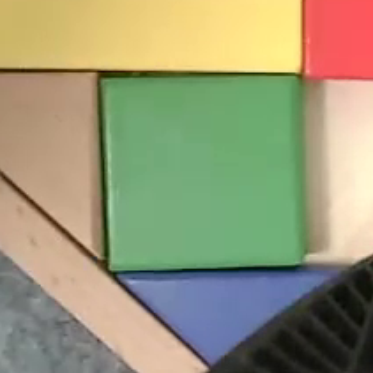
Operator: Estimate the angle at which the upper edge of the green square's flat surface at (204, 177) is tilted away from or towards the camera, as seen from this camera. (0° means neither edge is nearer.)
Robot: towards by 6°
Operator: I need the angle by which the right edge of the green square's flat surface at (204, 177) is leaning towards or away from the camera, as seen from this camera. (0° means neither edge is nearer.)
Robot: towards by 11°
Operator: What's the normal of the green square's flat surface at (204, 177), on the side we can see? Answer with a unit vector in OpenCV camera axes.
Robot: [-0.21, 0.12, -0.97]
